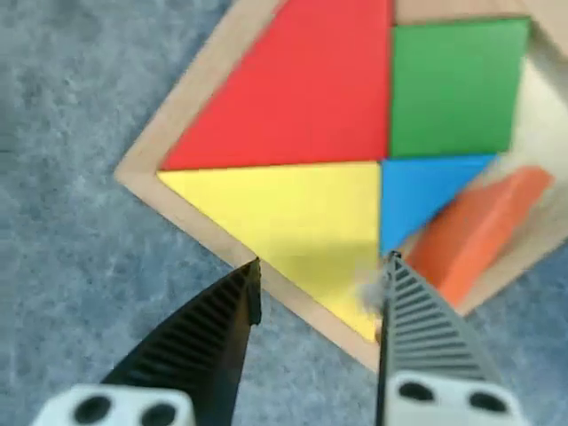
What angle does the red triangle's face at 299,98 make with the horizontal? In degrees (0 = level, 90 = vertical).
1°

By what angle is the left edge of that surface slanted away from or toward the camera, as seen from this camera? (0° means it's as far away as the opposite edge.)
2° away from the camera

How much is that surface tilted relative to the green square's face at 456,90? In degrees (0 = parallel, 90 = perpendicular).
1°

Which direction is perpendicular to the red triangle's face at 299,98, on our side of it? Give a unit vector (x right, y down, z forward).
[-0.07, 0.39, -0.92]

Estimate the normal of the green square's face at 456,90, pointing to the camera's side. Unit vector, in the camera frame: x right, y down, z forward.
[-0.05, 0.40, -0.92]

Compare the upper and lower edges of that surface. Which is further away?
The lower edge

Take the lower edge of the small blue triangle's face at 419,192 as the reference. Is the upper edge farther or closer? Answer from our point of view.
Closer

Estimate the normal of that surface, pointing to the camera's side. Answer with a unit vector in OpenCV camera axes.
[-0.06, 0.39, -0.92]

